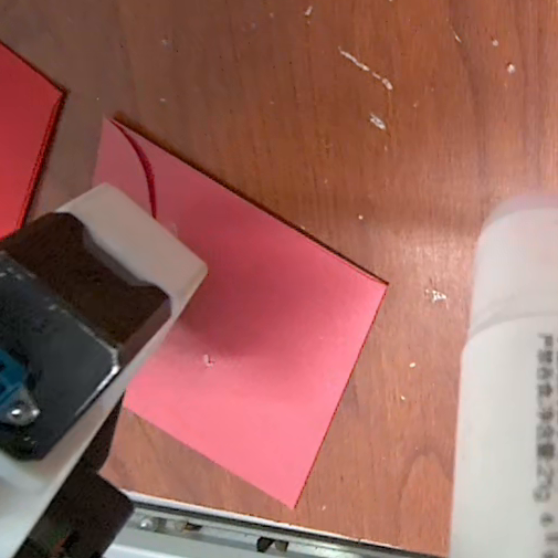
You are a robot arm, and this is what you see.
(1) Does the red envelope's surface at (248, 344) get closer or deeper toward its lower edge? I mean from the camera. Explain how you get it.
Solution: Normal (right, down, forward): [-0.52, 0.43, -0.74]
Result: deeper
